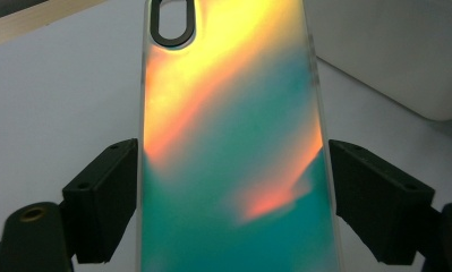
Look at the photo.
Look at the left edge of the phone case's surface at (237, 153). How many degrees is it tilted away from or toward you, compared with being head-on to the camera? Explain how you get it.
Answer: Normal (right, down, forward): [0.07, -0.15, -0.99]
Result: Toward by 7°
